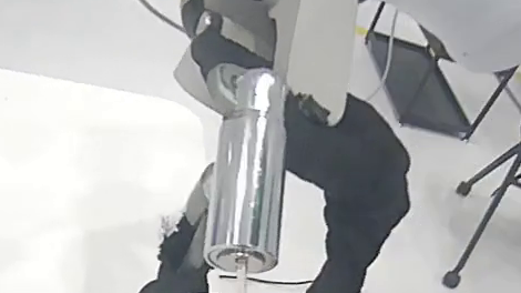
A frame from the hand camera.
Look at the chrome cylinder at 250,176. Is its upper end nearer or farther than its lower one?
farther
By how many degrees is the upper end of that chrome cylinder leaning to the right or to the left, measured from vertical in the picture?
right by 6 degrees
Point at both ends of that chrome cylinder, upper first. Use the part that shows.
261,69 and 240,273
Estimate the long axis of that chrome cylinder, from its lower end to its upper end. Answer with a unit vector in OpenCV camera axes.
[0.08, -0.84, 0.53]
